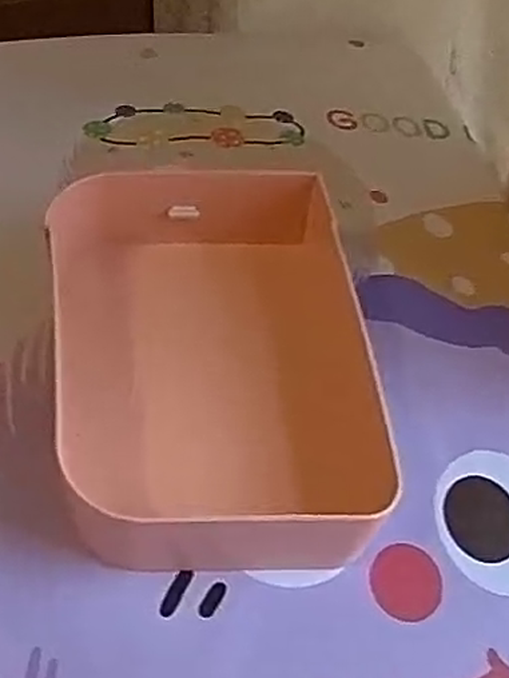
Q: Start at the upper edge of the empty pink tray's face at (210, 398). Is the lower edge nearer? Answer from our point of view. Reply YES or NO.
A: YES
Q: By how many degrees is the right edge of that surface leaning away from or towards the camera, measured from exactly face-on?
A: 7 deg away from the camera.
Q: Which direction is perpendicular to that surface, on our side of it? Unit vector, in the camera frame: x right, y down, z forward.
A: (0.15, -0.61, -0.77)
